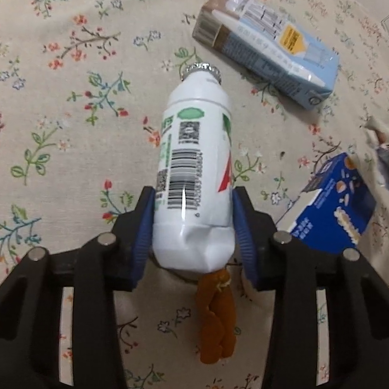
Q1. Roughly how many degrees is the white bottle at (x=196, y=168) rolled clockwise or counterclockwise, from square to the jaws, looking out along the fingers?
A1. 1° CW.

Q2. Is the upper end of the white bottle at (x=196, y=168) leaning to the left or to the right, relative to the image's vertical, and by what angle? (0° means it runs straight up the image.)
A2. 1° right.

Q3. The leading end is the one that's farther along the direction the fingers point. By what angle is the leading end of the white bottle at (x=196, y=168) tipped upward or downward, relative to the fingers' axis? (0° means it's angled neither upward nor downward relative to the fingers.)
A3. 50° up.

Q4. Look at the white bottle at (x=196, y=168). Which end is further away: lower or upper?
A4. Upper.

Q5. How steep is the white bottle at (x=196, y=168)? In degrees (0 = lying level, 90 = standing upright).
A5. 3°.

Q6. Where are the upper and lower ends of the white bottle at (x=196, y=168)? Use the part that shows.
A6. (x=197, y=63) and (x=195, y=272)

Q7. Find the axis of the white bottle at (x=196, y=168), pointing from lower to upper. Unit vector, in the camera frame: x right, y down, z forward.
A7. x=0.01, y=-0.98, z=0.18

